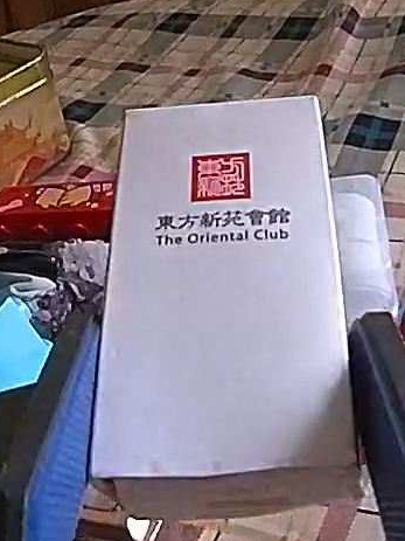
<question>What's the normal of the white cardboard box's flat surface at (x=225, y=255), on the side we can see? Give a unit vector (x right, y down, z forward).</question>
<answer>[-0.20, -0.50, -0.84]</answer>
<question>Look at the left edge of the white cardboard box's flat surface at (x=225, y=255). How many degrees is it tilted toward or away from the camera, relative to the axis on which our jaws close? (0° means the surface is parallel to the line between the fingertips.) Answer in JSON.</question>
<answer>{"direction": "away", "degrees": 10}</answer>
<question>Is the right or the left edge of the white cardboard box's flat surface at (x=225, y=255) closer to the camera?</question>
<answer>right</answer>
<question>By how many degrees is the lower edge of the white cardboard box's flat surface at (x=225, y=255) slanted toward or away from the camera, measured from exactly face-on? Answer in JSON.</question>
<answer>{"direction": "toward", "degrees": 32}</answer>
